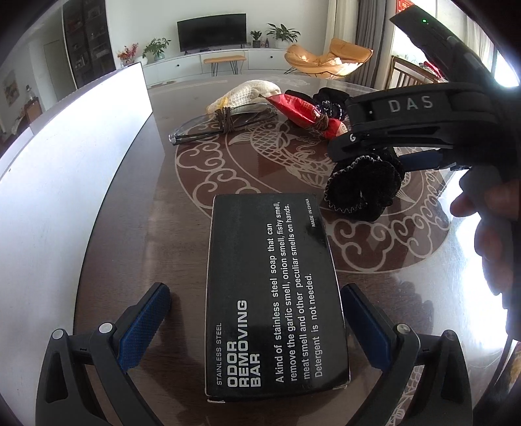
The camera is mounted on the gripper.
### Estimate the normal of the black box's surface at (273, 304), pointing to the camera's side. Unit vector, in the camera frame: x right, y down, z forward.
x=0.03, y=-0.62, z=-0.79

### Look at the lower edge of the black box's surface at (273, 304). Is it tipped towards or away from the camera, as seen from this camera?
towards

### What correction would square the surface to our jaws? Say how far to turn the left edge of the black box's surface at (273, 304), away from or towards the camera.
turn it towards the camera by 1°

